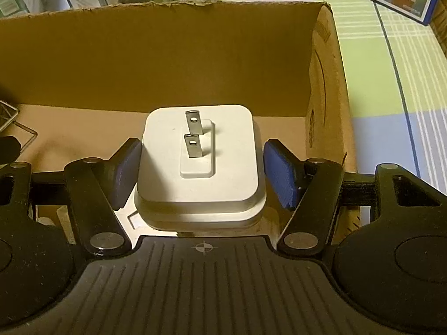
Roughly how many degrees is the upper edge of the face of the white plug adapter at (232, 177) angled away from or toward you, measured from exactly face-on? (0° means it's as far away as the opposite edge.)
31 degrees away

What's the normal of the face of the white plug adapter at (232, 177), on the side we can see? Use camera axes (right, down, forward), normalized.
x=-0.03, y=-0.54, z=-0.84

